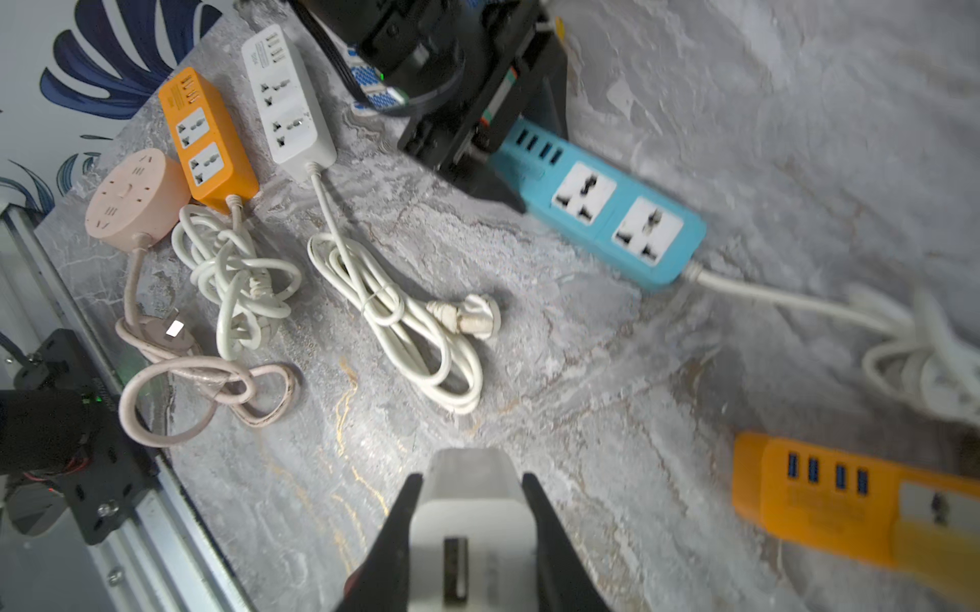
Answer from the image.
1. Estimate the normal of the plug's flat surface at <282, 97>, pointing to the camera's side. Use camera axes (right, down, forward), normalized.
[-0.11, -0.23, -0.97]
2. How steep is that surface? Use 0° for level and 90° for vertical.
2 degrees
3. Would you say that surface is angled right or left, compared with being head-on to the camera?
left
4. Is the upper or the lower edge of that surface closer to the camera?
lower
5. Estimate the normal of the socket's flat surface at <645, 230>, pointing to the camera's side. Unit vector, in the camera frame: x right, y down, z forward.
[-0.19, -0.14, -0.97]
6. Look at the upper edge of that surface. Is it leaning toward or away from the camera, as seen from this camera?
away
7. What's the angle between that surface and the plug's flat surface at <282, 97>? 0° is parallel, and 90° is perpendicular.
7 degrees
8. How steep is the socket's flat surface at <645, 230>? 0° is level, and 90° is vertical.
5 degrees
